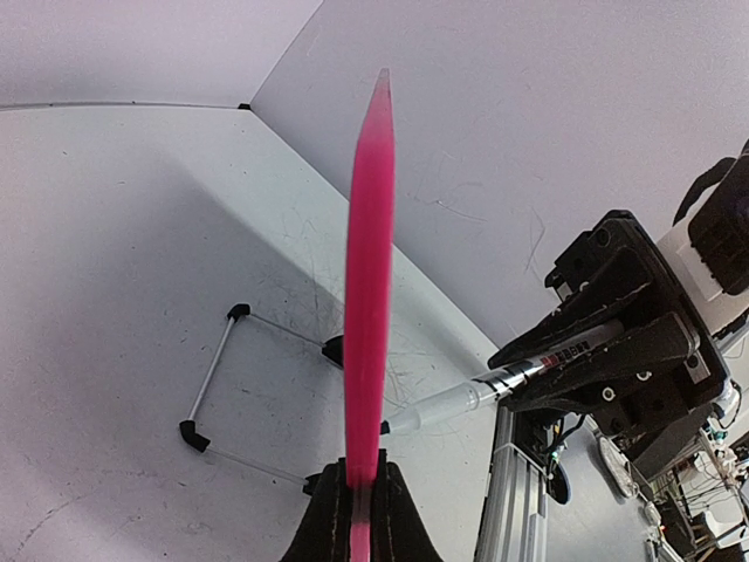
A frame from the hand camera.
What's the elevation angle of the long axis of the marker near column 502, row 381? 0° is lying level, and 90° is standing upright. 29 deg
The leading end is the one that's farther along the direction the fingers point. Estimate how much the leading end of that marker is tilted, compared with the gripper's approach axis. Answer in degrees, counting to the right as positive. 64
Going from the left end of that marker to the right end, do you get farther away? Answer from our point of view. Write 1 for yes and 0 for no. 1
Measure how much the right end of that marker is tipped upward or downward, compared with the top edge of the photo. 24 deg up
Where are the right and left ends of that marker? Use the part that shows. column 620, row 322 and column 379, row 430
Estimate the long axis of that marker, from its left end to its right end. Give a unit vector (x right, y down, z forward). (0.89, -0.18, 0.41)
